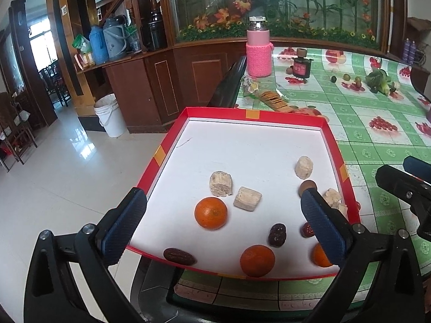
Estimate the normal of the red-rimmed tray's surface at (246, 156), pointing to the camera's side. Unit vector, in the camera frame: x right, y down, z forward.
x=-0.07, y=-0.68, z=-0.73
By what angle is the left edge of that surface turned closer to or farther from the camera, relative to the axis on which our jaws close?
Farther from the camera by 3 degrees.
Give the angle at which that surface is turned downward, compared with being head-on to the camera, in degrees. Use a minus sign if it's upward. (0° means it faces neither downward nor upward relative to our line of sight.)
-44
